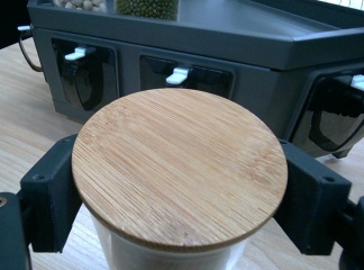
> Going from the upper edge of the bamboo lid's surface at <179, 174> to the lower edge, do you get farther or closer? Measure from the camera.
Closer.
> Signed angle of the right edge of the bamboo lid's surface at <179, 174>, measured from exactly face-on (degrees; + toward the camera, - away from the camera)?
-5
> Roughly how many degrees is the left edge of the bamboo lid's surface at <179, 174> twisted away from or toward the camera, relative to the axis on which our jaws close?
2° away.
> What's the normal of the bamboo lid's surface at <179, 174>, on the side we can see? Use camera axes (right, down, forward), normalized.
(0.08, -0.72, -0.69)
